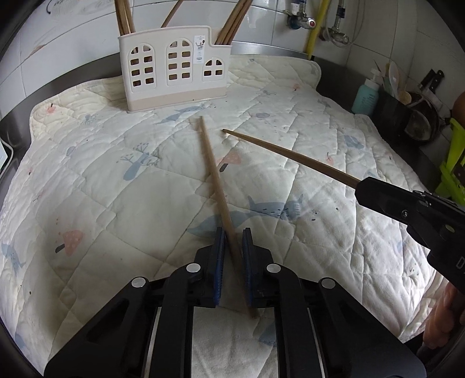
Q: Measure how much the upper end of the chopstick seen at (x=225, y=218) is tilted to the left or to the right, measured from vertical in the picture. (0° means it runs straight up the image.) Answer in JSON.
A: {"direction": "left", "degrees": 14}
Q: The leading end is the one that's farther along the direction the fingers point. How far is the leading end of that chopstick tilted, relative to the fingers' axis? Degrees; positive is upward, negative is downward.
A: 35
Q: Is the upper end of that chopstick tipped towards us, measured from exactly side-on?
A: no
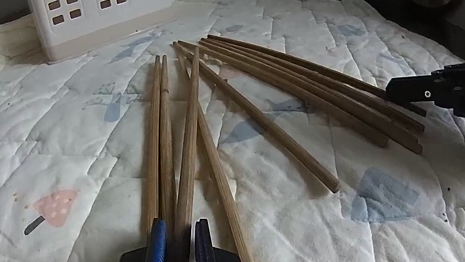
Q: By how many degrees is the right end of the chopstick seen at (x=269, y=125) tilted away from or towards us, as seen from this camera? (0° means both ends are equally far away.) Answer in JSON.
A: {"direction": "towards", "degrees": 41}
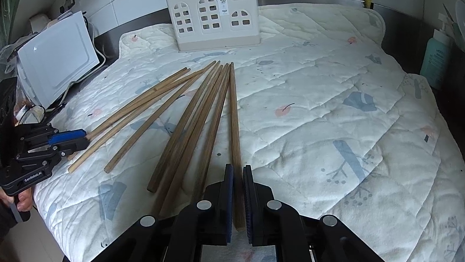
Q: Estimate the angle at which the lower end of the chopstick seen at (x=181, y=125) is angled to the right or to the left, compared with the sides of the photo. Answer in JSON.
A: {"direction": "left", "degrees": 28}
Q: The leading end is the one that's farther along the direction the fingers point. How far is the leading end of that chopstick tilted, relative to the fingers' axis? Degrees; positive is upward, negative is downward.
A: 29
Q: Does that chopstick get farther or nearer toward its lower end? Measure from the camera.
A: nearer
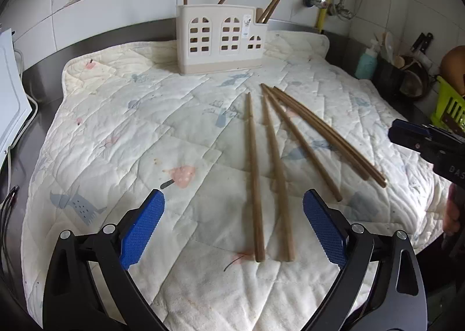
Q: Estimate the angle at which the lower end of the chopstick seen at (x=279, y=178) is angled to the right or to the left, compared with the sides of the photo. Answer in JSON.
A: {"direction": "right", "degrees": 10}
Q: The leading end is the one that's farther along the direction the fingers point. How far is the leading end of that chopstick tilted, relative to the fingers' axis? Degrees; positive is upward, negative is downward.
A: 28
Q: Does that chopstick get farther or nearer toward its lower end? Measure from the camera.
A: nearer
